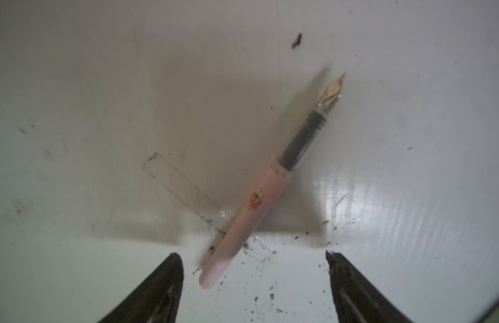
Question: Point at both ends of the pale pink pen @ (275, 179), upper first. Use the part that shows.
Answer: (346, 74) and (202, 287)

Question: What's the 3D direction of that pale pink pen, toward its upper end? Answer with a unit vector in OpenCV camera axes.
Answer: (0.53, -0.80, -0.27)

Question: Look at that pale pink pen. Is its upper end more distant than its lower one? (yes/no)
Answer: no

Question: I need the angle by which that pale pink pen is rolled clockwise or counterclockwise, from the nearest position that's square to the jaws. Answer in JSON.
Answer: {"direction": "CW", "degrees": 33}

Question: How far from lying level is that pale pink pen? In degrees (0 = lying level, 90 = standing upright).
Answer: 3 degrees

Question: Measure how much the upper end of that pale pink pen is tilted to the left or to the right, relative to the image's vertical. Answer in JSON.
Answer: {"direction": "right", "degrees": 34}

